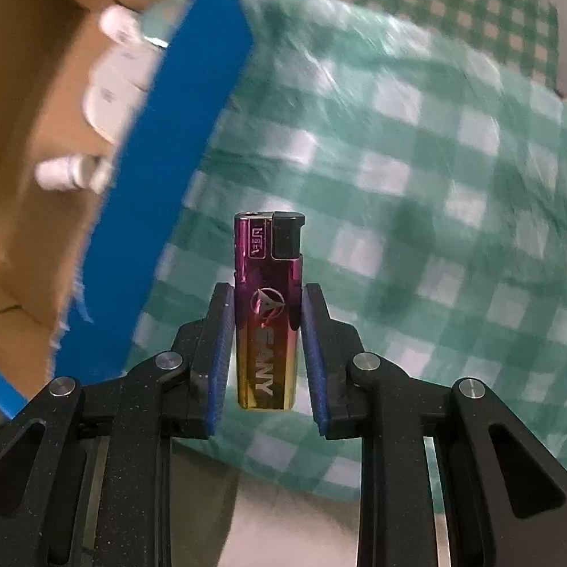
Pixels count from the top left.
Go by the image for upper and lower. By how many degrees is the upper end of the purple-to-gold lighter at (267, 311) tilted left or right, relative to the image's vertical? 0°.
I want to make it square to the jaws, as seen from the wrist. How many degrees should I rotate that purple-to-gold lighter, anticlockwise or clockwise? 0°.
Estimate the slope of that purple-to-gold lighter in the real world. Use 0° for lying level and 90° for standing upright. 4°.
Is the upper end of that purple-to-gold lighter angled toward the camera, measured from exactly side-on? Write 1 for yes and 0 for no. 1
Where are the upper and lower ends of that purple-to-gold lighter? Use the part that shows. (268, 211) and (266, 409)
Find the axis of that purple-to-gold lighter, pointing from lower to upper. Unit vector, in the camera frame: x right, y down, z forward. x=0.01, y=-0.97, z=-0.23
